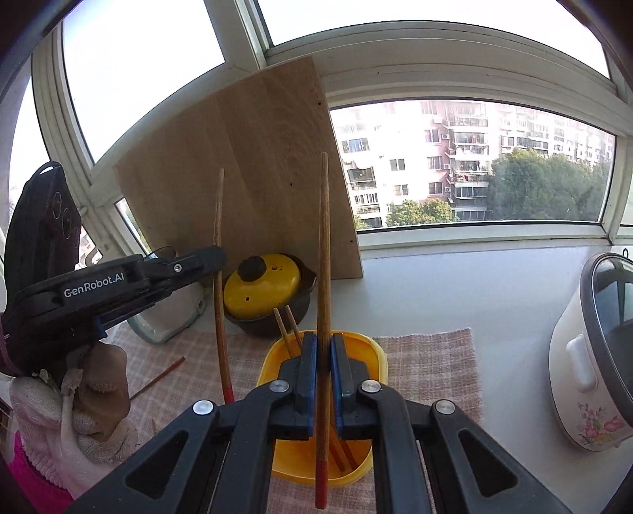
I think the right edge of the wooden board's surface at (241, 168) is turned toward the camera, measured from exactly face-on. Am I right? Yes
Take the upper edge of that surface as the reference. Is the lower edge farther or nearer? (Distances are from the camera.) Farther
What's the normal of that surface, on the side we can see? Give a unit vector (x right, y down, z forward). x=-0.21, y=0.57, z=-0.80
